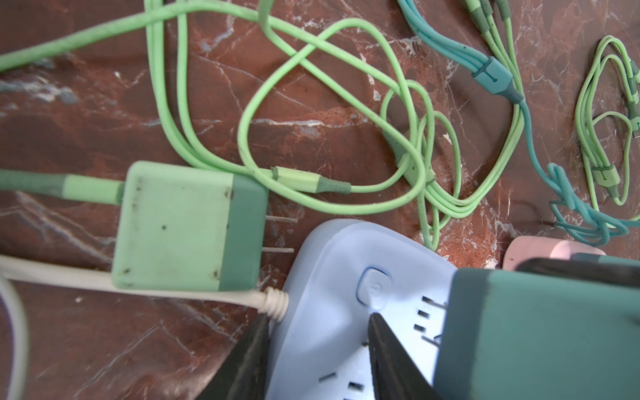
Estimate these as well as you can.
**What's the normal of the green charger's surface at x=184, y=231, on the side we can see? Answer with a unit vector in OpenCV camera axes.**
(0.36, -0.02, -0.93)

